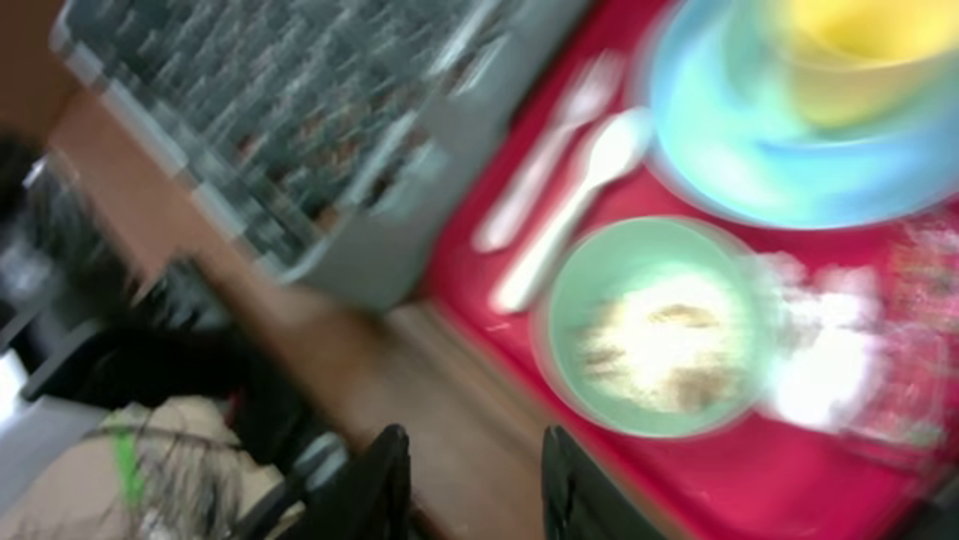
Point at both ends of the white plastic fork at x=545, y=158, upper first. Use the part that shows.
x=615, y=51 and x=482, y=253
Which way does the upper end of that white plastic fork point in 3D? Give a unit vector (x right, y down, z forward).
x=0.55, y=-0.83, z=-0.07
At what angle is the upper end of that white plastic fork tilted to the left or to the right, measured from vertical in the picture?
33° right.
